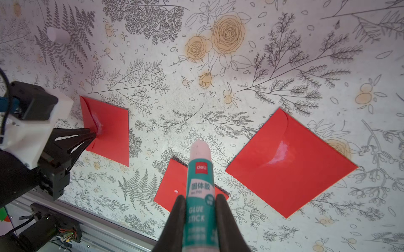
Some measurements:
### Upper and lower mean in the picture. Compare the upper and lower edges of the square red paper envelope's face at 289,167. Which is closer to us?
Upper.

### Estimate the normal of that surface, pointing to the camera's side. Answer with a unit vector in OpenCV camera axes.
[-0.27, 0.30, -0.92]

